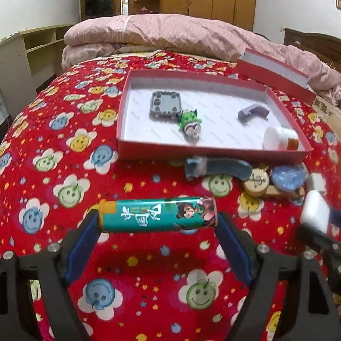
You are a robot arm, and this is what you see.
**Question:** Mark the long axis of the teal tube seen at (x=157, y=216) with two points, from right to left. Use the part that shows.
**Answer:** (x=216, y=210) and (x=98, y=217)

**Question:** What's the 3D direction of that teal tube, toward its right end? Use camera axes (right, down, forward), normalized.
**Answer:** x=0.99, y=-0.05, z=0.11

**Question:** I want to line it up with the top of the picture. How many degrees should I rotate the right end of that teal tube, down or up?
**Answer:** turn it down by 3°

